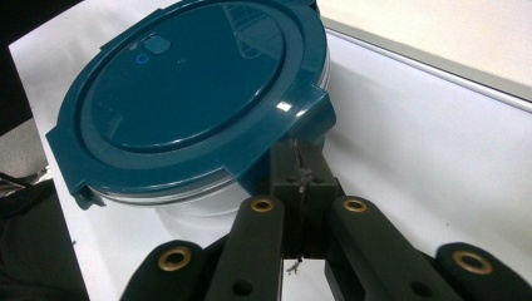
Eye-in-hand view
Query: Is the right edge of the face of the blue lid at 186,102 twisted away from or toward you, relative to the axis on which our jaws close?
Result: Toward.
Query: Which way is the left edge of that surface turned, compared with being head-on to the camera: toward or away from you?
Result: Away.
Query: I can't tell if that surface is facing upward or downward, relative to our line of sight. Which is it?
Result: Up.
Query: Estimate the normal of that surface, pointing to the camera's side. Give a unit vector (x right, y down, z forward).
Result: (-0.25, -0.50, -0.83)
